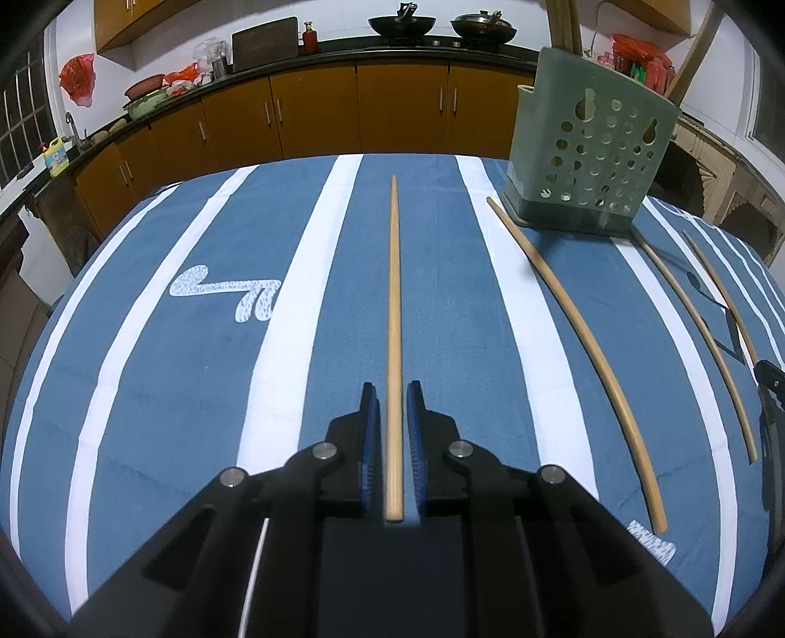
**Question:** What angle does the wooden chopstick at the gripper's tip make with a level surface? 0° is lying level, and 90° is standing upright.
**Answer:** 2 degrees.

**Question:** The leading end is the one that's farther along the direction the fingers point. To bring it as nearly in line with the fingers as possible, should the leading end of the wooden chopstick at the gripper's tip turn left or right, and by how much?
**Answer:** Turn it left by 1 degree.

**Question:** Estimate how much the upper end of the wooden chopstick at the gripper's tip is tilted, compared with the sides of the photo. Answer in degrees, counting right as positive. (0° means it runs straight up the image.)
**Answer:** 0

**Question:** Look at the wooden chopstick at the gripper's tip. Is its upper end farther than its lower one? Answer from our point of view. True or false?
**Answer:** True.

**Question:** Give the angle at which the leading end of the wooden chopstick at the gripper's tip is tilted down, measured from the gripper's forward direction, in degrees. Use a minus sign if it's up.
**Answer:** -35

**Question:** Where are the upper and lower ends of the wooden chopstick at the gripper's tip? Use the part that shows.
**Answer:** [394, 175] and [394, 521]

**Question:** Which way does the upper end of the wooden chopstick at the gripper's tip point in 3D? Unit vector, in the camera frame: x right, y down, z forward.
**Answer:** [0.00, -0.76, 0.64]

